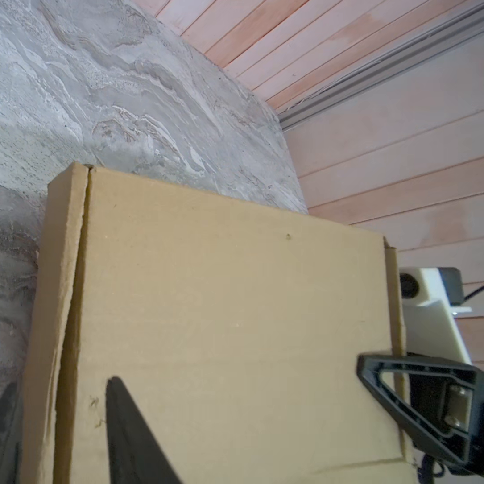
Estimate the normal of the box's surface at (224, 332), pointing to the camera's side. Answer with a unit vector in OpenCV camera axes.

(0.79, -0.11, -0.60)

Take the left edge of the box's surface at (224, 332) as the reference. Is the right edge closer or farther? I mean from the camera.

Farther

